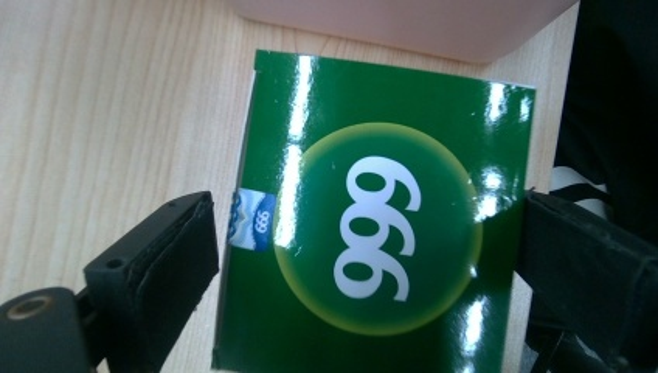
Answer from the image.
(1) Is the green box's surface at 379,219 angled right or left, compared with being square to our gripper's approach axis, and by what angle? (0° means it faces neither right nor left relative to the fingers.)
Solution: right by 1°
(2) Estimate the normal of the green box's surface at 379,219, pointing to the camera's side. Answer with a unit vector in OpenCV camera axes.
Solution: [0.01, -0.01, -1.00]
